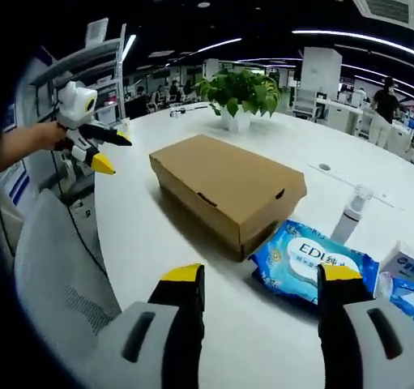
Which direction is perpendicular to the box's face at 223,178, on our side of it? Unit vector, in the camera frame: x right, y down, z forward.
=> x=-0.13, y=-0.78, z=-0.61
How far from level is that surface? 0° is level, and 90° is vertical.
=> 1 degree
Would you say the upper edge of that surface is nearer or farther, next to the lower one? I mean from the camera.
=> farther
